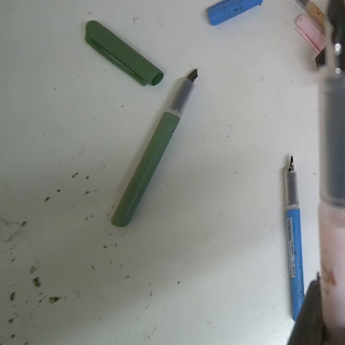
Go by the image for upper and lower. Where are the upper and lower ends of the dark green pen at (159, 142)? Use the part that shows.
(196, 69) and (117, 226)
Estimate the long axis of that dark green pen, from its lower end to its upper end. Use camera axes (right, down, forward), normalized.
(0.37, -0.92, 0.14)
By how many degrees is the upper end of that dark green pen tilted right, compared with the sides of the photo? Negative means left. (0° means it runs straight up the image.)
27
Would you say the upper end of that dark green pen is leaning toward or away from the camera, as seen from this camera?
away
